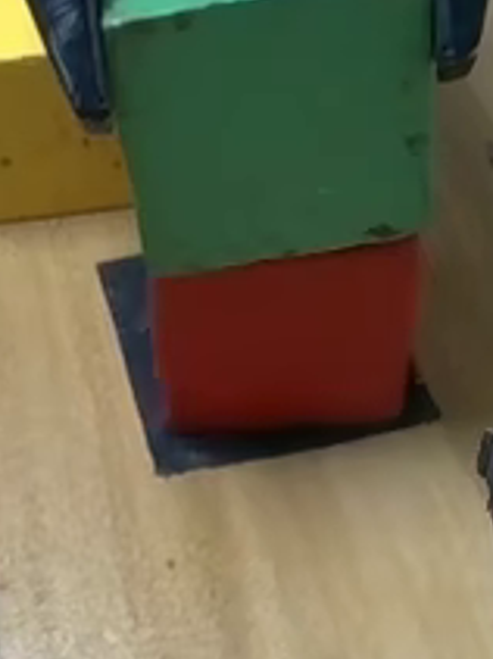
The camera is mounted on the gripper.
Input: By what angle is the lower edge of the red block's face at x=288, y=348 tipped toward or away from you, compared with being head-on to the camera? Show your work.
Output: Normal (right, down, forward): x=0.09, y=0.70, z=-0.71
Result: Away by 46°
